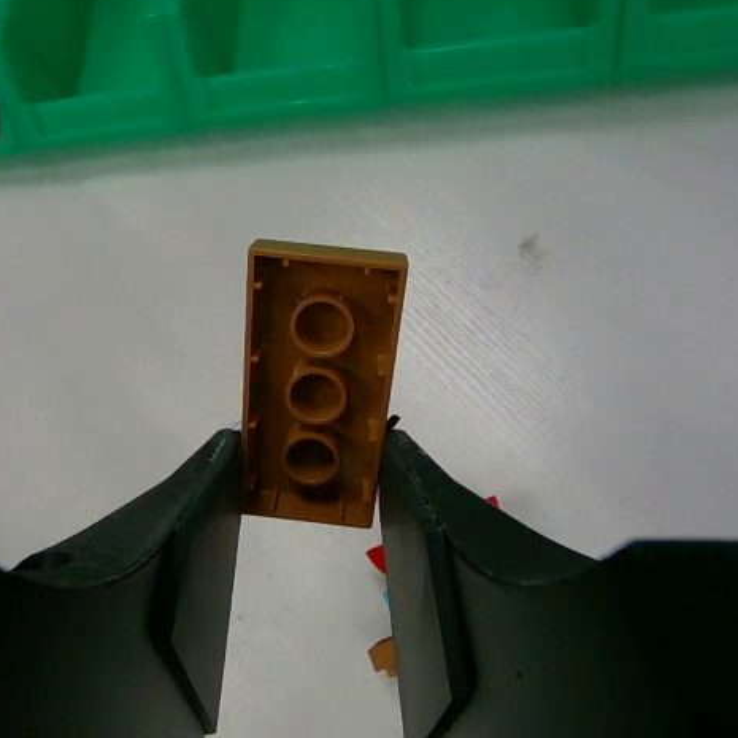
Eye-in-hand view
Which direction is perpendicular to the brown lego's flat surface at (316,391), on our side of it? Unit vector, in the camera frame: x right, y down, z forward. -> x=-0.02, y=0.35, z=-0.94
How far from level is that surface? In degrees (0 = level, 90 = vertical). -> 37 degrees
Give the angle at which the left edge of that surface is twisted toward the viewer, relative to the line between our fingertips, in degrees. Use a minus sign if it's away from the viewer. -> -5
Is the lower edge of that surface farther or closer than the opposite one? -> farther
